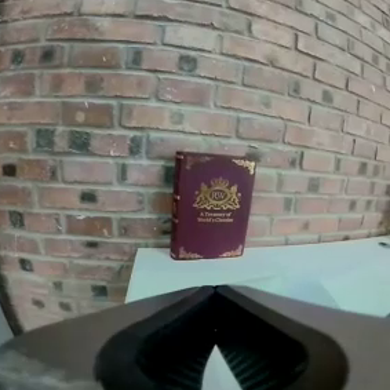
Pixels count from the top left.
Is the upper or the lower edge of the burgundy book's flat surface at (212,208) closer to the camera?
the upper edge
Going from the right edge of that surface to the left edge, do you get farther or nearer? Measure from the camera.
nearer
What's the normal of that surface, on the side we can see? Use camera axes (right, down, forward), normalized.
x=0.20, y=0.24, z=-0.95
